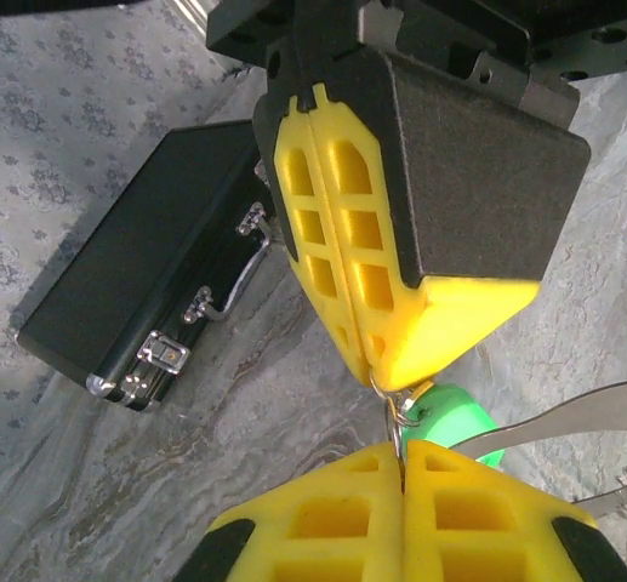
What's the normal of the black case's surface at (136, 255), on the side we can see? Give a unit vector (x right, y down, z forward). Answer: x=-0.56, y=-0.50, z=-0.66
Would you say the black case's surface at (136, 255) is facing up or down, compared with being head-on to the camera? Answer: Up.
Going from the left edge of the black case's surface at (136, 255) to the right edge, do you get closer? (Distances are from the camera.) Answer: Yes.
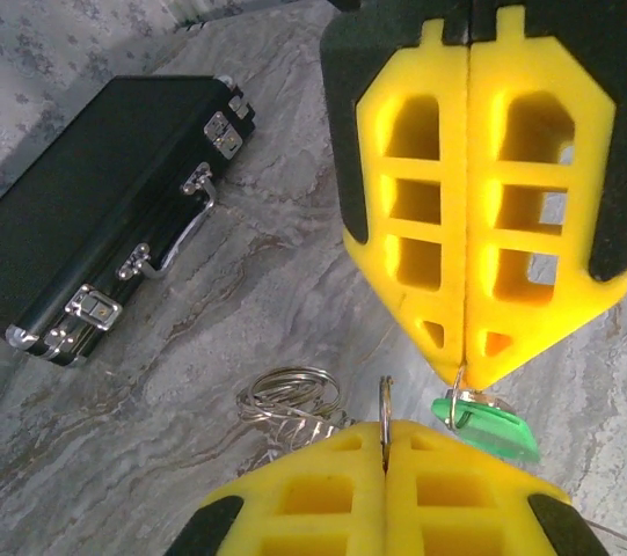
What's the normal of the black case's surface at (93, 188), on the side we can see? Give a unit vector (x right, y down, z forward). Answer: x=-0.42, y=-0.50, z=-0.75
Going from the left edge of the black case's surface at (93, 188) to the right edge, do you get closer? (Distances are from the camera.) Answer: Yes.
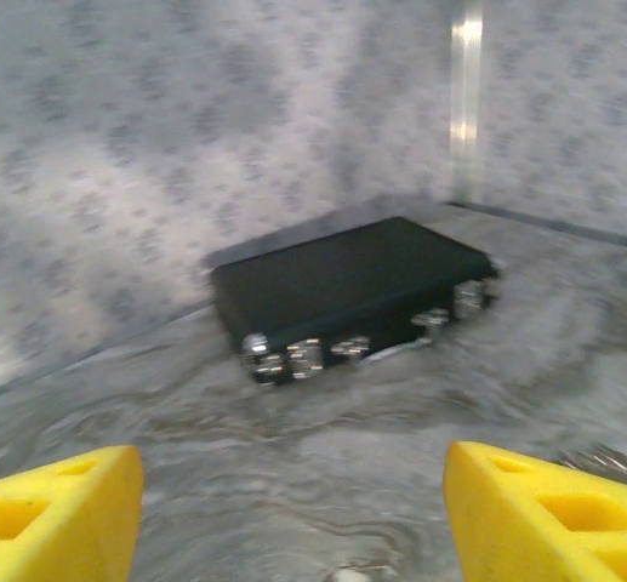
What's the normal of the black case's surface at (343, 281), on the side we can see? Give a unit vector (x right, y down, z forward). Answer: x=-0.10, y=-0.87, z=-0.48
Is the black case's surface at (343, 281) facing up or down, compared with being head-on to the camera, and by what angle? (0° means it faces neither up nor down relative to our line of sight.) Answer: 62° up.
